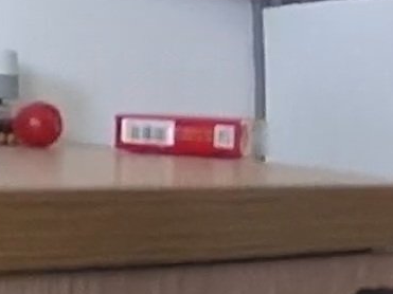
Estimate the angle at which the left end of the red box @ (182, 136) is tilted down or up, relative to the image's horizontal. up by 4°
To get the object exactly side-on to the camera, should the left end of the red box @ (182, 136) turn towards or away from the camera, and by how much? turn it towards the camera by 23°
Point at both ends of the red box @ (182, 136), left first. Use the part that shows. (115, 132) and (250, 141)
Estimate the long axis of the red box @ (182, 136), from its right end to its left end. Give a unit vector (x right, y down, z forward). (-0.93, -0.06, 0.37)
